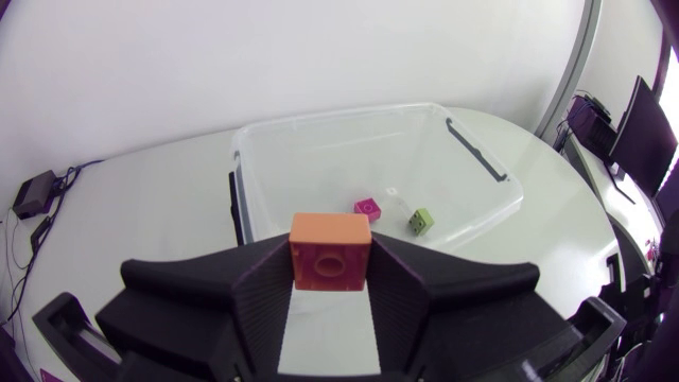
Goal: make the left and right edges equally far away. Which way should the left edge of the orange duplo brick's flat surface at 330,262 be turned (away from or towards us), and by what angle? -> Turn it towards us by 2 degrees.
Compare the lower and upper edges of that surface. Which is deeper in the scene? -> The lower edge.
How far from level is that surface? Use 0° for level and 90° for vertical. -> 67 degrees.
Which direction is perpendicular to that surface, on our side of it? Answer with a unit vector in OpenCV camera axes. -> (0.01, 0.46, -0.89)
